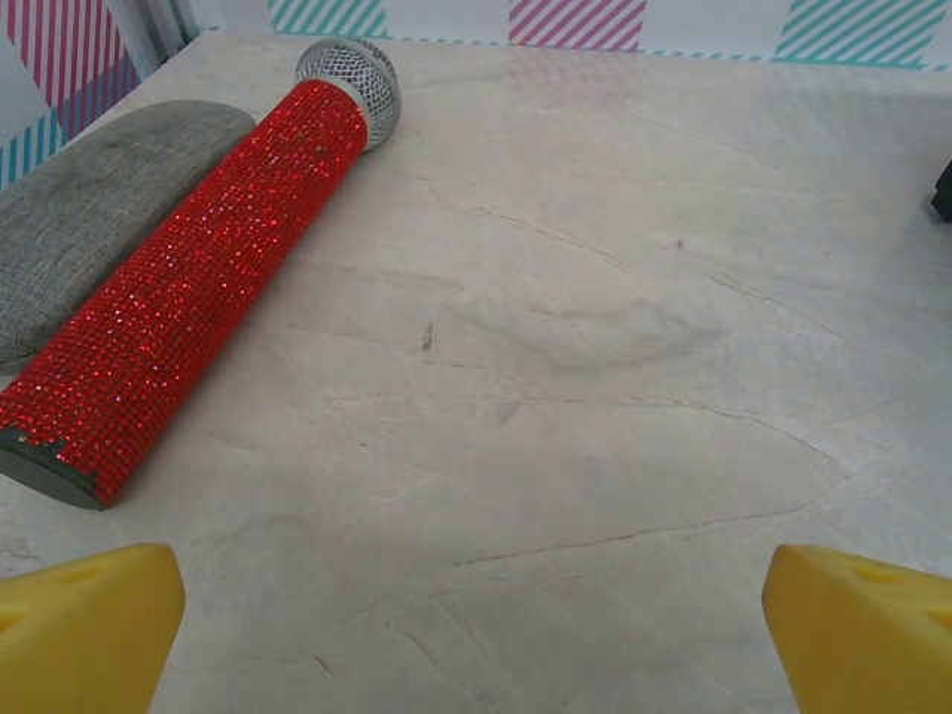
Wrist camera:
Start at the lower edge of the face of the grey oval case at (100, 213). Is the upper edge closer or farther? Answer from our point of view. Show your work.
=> Normal (right, down, forward): [0.08, -0.61, -0.79]
Result: farther
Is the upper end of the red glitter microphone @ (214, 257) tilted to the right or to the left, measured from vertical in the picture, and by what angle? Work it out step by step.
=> Ends: upper (383, 51); lower (27, 486)
Result: 39 deg to the right
